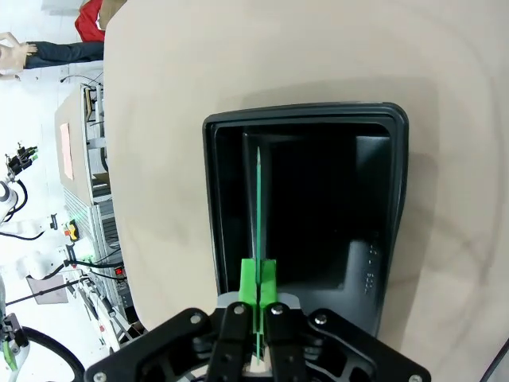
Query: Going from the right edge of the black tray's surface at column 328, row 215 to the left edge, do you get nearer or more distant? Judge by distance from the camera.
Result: more distant
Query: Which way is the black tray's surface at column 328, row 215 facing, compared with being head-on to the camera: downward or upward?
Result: downward
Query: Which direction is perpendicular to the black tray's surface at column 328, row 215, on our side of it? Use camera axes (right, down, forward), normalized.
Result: [-0.67, 0.20, -0.72]
